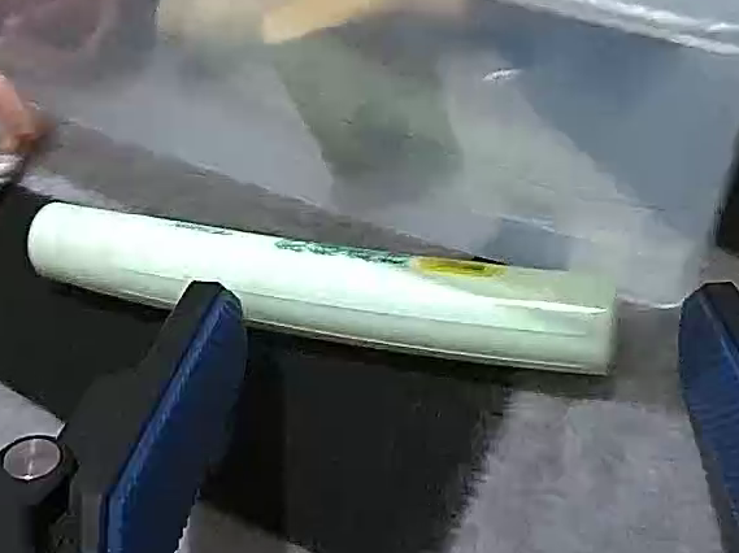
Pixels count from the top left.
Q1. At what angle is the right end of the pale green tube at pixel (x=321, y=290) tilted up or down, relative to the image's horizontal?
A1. 10° down

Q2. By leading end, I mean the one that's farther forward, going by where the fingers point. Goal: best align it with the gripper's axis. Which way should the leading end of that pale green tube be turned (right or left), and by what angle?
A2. Turn it 75° right

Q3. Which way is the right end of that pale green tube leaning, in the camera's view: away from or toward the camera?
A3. Toward

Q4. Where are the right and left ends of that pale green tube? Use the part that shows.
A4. (x=618, y=334) and (x=28, y=227)

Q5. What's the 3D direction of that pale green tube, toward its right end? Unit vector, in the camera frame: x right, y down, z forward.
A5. [0.93, 0.15, -0.33]

